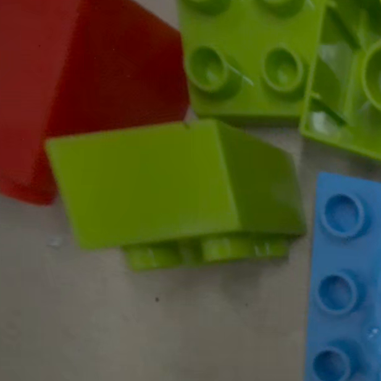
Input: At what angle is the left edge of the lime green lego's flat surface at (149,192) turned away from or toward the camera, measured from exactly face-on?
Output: Away from the camera by 37 deg.
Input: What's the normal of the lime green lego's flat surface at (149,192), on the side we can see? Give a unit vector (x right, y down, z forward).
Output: x=-0.55, y=-0.03, z=-0.84
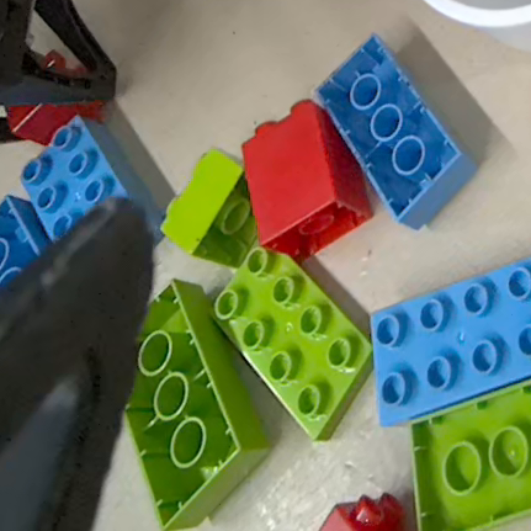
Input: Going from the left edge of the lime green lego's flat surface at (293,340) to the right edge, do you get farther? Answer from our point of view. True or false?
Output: False.
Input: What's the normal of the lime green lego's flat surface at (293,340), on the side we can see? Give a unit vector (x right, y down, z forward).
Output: x=-0.49, y=-0.18, z=-0.85
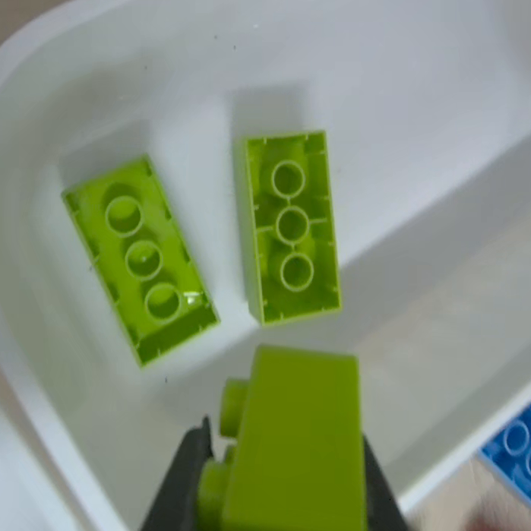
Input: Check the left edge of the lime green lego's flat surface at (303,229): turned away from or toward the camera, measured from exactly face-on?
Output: Toward the camera.
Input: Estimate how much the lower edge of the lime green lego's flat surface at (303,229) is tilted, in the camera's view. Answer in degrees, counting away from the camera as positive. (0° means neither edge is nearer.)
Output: 6
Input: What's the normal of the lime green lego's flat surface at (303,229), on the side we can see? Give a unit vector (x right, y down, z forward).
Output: x=0.21, y=0.17, z=-0.96
